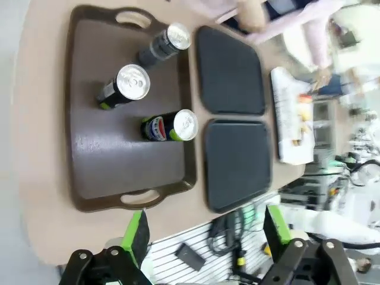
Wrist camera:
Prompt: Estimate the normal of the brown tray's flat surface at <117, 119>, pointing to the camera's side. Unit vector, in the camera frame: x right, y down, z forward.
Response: x=0.65, y=-0.01, z=-0.76

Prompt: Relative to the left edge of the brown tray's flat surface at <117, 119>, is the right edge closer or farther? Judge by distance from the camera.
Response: Farther

